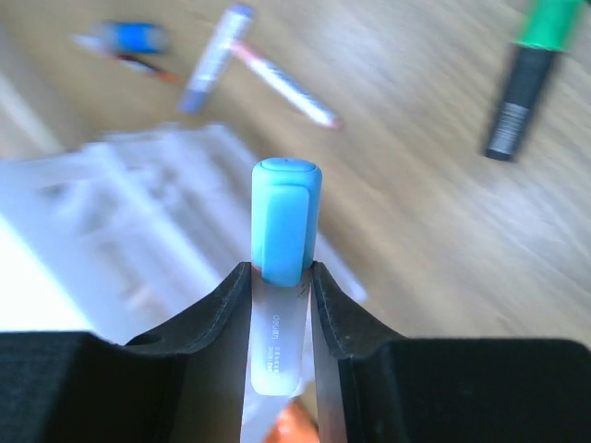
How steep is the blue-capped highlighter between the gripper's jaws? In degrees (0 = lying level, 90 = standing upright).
1°
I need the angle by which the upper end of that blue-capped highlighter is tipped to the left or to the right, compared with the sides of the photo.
to the right by 3°
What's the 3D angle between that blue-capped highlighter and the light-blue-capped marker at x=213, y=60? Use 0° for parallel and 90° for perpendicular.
37°
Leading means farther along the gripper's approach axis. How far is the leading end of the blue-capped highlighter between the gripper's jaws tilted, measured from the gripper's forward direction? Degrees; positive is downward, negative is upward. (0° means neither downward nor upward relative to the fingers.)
-65
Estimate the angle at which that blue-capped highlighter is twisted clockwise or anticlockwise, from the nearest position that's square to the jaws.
clockwise by 4°
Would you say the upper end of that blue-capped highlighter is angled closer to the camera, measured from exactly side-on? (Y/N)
Y
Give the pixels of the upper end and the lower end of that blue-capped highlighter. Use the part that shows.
x=286, y=158 and x=274, y=395
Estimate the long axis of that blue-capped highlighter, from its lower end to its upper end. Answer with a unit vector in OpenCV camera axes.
[0.06, -0.91, -0.41]
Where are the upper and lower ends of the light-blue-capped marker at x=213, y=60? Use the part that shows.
x=244, y=3 and x=184, y=114
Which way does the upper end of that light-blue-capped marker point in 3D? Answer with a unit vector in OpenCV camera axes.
[0.58, -0.58, -0.57]
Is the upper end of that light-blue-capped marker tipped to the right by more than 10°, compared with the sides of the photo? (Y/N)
Y
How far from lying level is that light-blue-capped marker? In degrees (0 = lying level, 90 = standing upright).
0°
